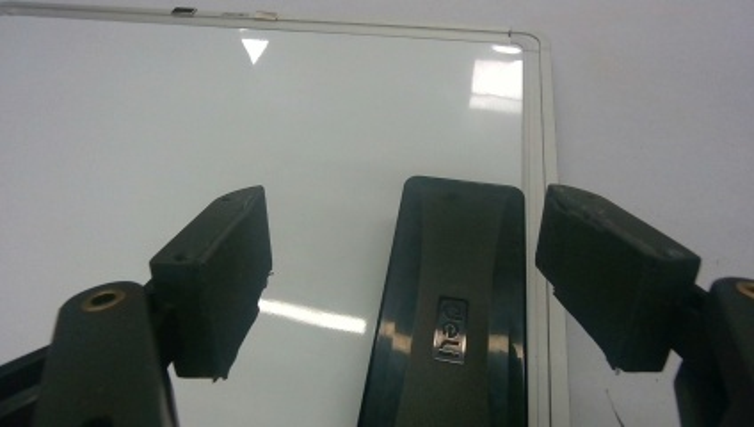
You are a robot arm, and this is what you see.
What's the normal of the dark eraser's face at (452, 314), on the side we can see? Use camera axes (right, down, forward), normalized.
(-0.06, -0.56, -0.83)
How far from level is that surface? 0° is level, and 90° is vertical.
1 degree
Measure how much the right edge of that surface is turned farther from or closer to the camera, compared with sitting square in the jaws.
4 degrees closer
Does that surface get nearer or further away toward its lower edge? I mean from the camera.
nearer
